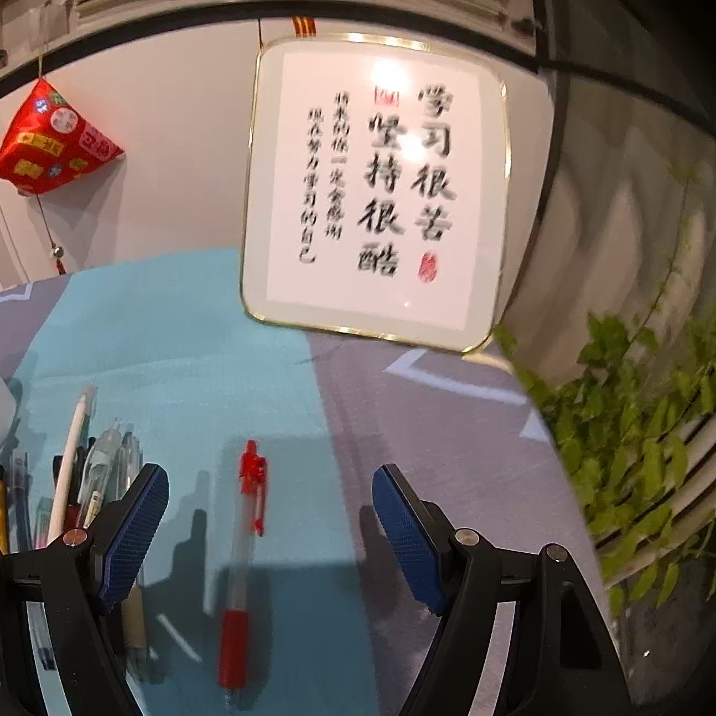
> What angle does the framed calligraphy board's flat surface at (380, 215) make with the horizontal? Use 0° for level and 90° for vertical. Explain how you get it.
Normal (right, down, forward): x=-0.02, y=0.30, z=-0.95
Up: x=0.13, y=-0.72, z=-0.68
Result: 64 deg
